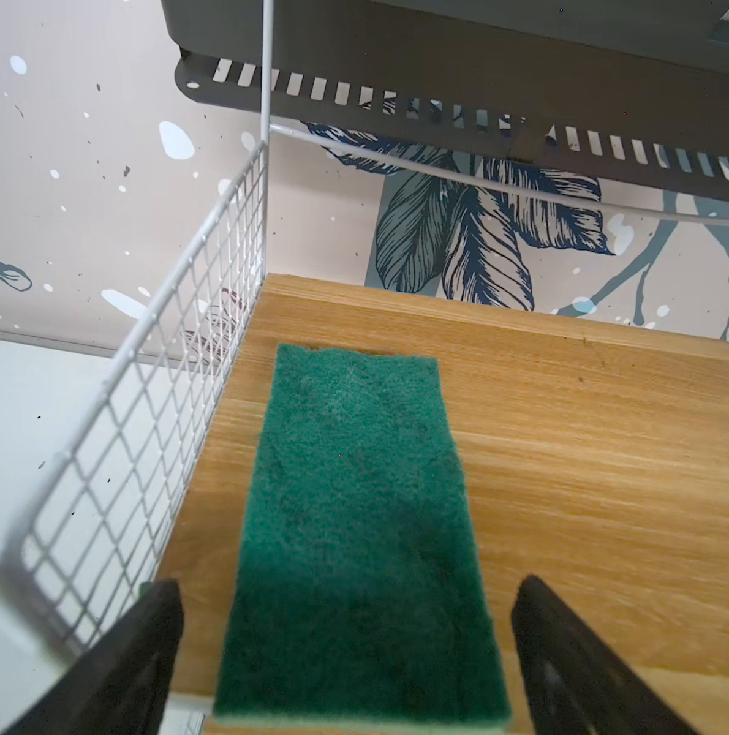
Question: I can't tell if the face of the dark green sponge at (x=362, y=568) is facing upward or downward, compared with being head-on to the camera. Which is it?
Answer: Up.

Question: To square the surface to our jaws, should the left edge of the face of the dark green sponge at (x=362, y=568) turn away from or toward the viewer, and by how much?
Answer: Turn it 5° away from the viewer.

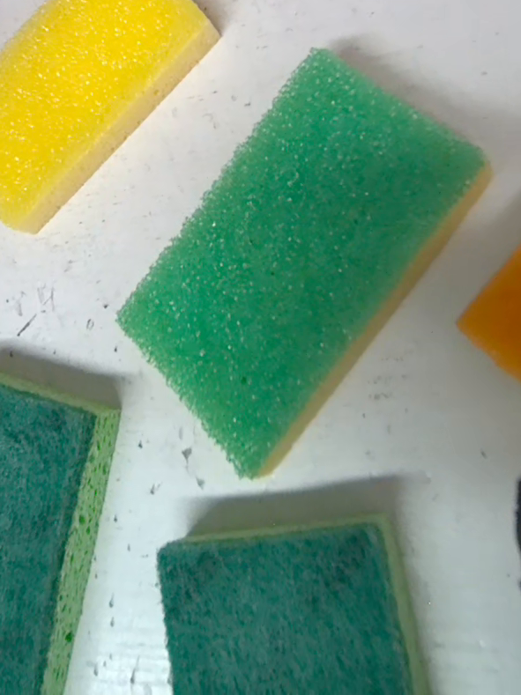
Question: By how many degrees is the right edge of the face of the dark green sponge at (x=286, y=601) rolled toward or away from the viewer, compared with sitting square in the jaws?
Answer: 25° toward.

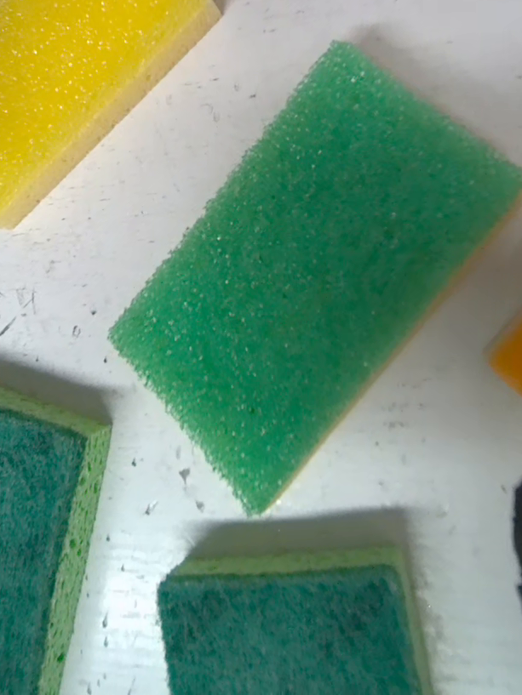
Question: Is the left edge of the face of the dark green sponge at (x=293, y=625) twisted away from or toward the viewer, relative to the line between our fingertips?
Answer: Away.

